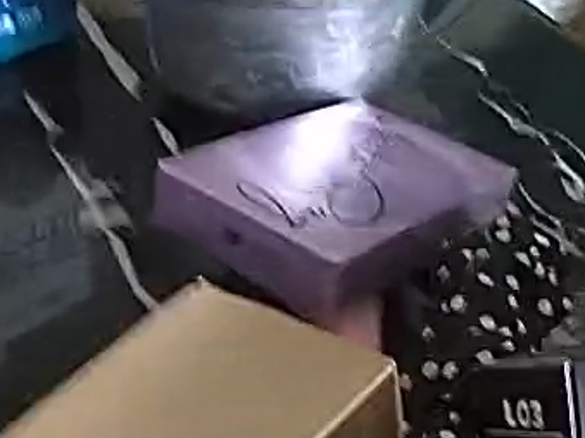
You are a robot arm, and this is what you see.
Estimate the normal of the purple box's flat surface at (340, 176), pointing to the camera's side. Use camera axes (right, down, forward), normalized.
[0.23, -0.86, -0.46]
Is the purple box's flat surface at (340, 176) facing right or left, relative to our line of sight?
Right
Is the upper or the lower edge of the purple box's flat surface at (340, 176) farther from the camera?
Upper
